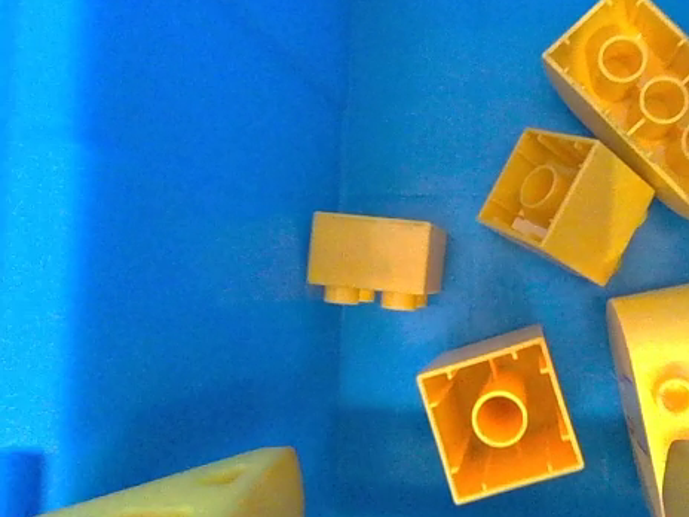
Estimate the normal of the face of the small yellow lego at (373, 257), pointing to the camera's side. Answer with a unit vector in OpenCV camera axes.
x=-0.30, y=-0.02, z=-0.95

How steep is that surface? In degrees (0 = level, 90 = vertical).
1°.

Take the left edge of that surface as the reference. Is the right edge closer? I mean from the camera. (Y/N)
Y

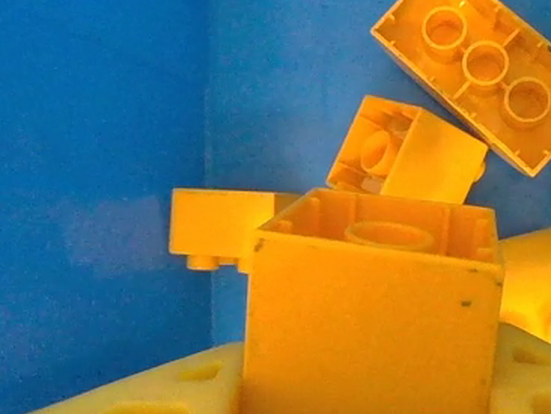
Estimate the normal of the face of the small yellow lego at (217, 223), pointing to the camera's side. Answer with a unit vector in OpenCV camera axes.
x=-0.31, y=0.00, z=-0.95

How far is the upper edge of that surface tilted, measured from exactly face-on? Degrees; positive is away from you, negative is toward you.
-1

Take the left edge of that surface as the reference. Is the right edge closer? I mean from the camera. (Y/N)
Y

